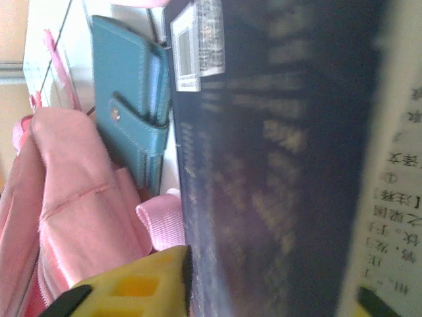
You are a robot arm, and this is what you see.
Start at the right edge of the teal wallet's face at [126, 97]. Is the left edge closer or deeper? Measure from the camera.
Deeper
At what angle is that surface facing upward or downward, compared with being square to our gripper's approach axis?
9° up
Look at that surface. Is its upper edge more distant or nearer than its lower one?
Nearer
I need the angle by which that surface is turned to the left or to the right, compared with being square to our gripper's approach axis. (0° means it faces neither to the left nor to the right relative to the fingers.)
44° left
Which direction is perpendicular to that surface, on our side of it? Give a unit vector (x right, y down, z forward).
[-0.70, 0.23, -0.68]
